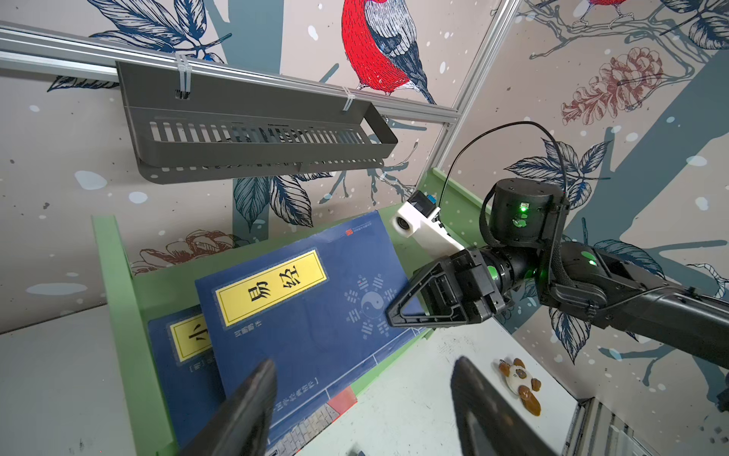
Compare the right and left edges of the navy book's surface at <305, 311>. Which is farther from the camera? Right
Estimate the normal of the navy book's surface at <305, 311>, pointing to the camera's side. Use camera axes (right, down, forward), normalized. x=0.38, y=-0.28, z=-0.88
